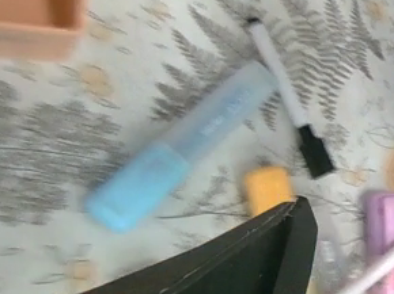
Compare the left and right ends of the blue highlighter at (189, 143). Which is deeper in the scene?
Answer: right
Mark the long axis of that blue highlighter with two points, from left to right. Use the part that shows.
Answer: (100, 223) and (269, 71)
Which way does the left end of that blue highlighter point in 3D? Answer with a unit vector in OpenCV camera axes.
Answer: x=-0.65, y=0.66, z=-0.38
